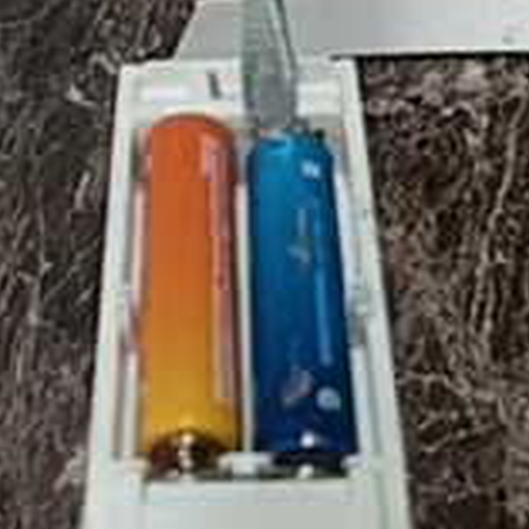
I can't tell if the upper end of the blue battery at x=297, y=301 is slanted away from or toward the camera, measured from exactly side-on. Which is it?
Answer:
away from the camera
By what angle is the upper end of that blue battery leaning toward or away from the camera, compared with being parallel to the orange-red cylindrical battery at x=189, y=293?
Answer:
0 degrees
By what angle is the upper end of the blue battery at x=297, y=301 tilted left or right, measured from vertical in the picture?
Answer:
4 degrees left
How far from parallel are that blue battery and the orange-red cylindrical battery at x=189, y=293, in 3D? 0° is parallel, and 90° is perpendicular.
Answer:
1 degree
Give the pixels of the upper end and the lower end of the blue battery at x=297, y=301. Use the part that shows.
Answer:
x=286, y=133 and x=307, y=468
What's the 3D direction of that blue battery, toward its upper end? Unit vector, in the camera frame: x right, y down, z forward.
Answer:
(-0.03, -0.76, 0.65)
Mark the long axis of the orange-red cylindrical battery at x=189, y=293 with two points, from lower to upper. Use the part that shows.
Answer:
x=183, y=470 and x=196, y=116
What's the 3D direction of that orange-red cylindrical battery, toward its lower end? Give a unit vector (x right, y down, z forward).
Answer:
(0.01, 0.76, -0.65)
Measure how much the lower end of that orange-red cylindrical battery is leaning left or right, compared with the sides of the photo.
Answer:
2 degrees left
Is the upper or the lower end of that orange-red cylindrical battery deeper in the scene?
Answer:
the upper end
